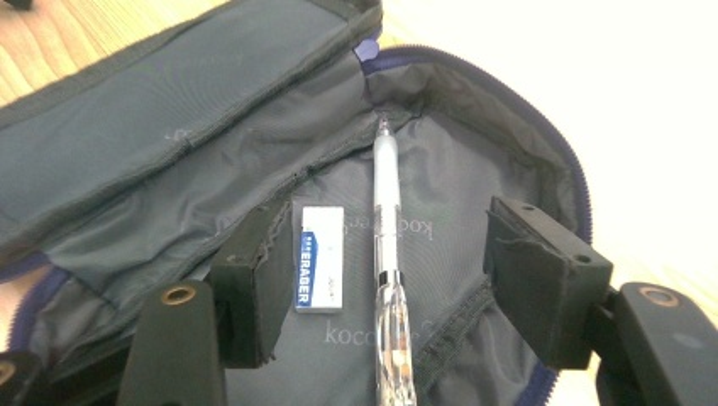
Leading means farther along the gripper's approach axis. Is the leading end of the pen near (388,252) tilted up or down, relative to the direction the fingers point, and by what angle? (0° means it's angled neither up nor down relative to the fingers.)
40° up.
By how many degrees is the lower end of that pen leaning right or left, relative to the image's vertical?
2° right.
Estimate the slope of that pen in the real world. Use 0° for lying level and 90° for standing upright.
5°.
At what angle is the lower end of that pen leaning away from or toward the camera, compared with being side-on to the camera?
29° toward.
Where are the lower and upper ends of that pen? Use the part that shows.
(394,405) and (382,114)
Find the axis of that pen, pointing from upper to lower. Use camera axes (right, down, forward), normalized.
x=-0.01, y=0.84, z=-0.54
